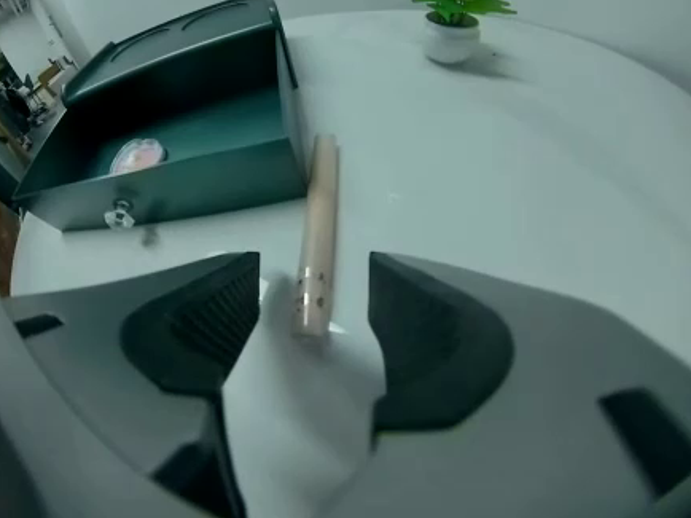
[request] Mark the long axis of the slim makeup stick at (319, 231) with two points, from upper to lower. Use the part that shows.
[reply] (326, 134) and (310, 337)
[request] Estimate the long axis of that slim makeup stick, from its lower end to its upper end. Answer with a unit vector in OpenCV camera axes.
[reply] (0.02, -0.96, 0.27)
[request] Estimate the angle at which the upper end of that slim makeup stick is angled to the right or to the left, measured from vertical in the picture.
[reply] right by 4°
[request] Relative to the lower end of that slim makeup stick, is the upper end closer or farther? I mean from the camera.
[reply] farther
